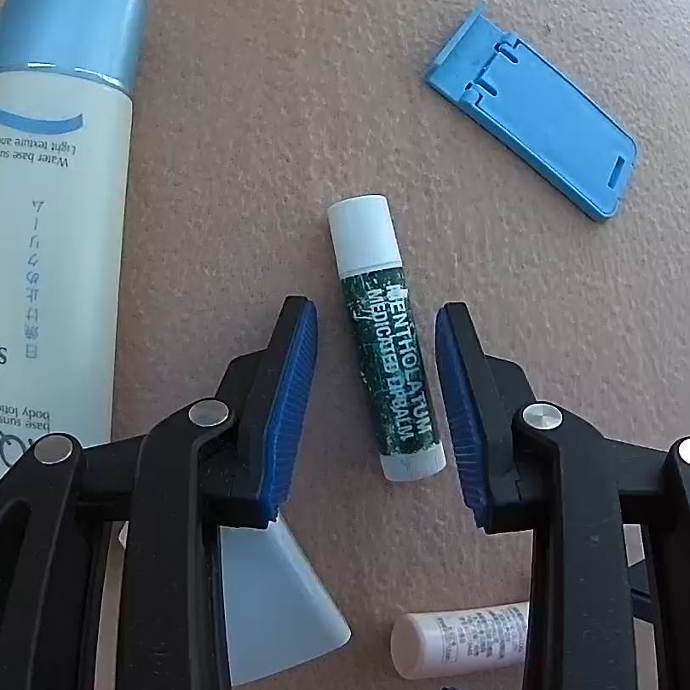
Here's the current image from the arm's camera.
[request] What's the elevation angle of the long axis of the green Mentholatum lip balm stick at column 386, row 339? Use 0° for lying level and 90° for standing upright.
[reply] 0°
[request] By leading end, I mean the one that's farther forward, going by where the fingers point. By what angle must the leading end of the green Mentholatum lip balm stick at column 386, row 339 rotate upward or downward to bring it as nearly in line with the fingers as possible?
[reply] turn it 60° downward
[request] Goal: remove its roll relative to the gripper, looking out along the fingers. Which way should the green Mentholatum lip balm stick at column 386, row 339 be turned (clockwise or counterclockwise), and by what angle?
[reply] turn it 15° clockwise
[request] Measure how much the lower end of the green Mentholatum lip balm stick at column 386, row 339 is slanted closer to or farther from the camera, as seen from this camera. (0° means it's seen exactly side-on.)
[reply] 3° farther from the camera
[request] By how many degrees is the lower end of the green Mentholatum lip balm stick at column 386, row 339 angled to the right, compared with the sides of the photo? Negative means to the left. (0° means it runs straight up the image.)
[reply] 13
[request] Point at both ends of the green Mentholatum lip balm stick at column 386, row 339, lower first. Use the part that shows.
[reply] column 420, row 479 and column 353, row 196
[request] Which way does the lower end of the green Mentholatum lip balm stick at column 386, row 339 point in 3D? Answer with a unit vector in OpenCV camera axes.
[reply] [0.22, 0.97, 0.05]
